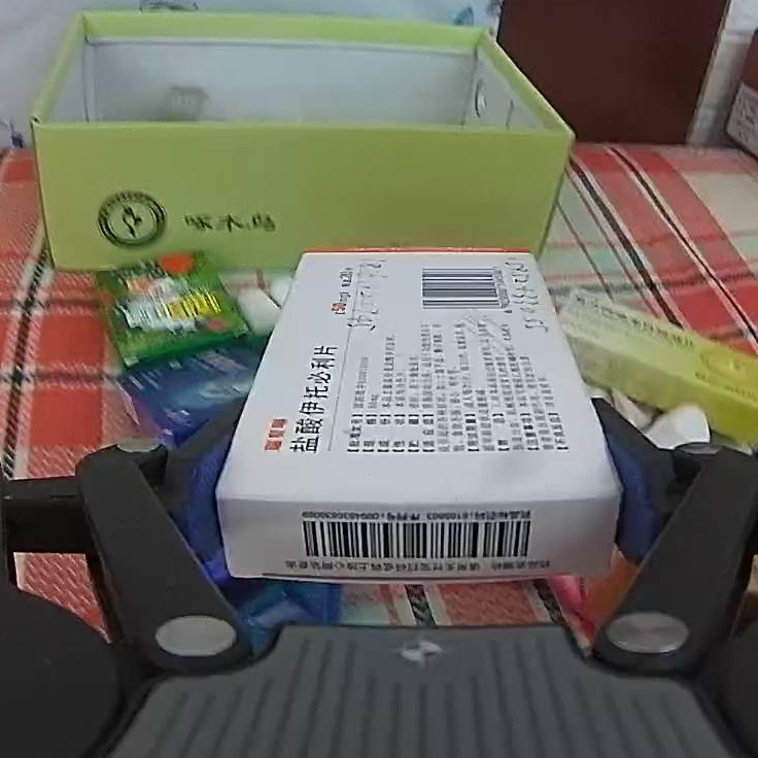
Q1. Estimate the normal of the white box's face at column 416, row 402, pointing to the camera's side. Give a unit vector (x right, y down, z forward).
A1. (-0.02, -0.82, -0.57)

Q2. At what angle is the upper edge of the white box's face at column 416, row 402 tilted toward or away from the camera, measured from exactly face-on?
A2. away by 54°

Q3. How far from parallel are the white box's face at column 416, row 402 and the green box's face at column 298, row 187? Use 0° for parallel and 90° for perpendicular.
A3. 76°

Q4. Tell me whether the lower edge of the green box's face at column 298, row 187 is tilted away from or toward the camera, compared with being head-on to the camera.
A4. away

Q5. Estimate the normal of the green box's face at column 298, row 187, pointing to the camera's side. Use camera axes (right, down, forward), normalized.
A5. (0.20, 0.74, -0.65)

